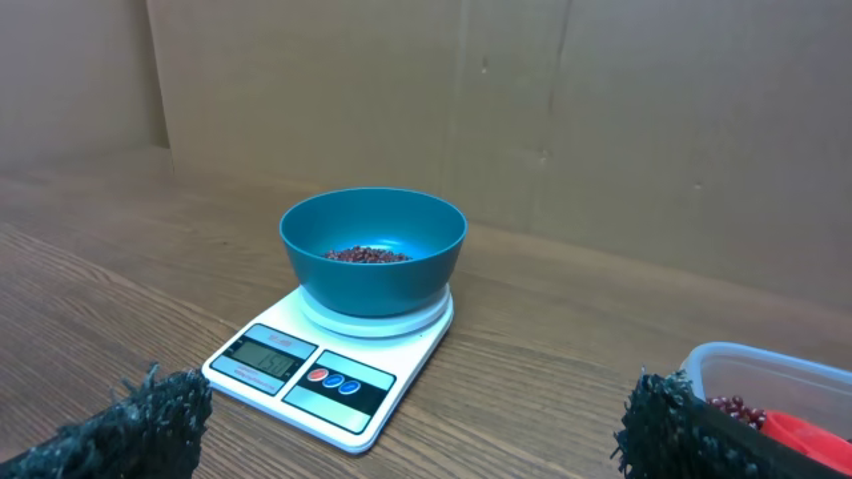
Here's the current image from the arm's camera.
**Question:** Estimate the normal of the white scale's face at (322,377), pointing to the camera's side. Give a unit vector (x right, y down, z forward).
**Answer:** (0.01, -0.85, -0.52)

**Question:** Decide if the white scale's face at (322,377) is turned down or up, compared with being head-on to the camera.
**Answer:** up

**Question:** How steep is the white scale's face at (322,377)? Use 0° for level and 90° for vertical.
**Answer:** 7 degrees

